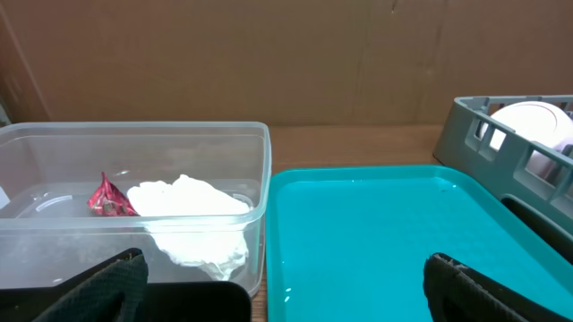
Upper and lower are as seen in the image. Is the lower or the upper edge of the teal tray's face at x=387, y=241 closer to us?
Lower

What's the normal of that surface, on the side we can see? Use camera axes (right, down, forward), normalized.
[0.01, -0.87, -0.50]

